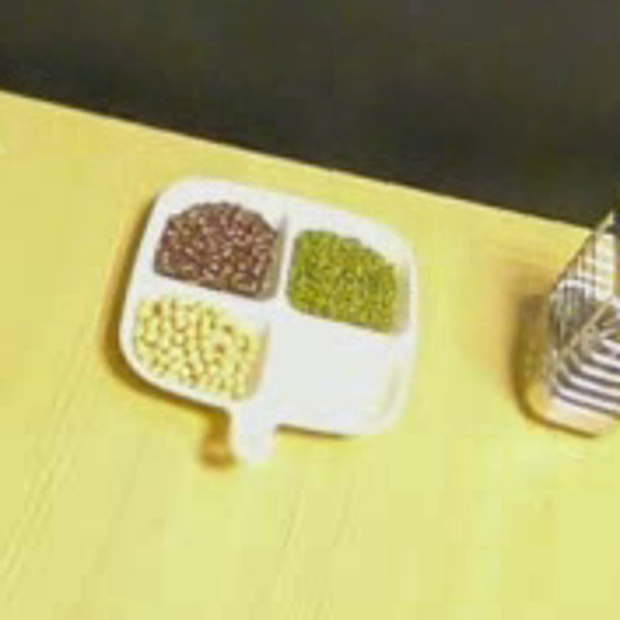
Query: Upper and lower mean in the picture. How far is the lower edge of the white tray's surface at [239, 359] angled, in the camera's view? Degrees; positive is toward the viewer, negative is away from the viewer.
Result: 39
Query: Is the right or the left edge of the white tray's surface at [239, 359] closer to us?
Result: left
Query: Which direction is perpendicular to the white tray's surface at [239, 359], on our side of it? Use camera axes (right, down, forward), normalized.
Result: [0.36, -0.63, -0.69]
